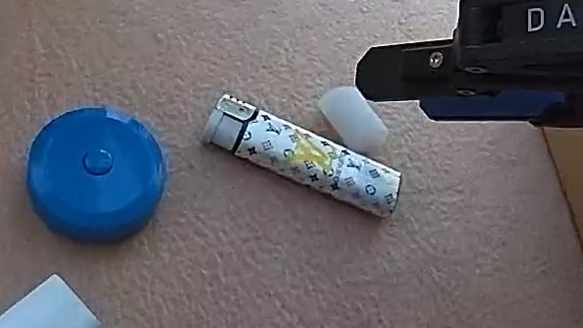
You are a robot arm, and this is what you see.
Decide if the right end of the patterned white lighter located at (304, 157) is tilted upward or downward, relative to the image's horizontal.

Down

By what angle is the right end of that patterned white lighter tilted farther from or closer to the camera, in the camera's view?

Farther by 6°

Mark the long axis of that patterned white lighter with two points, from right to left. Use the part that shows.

(397, 203) and (211, 112)

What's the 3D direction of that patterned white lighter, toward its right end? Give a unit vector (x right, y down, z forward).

x=0.90, y=0.44, z=0.08

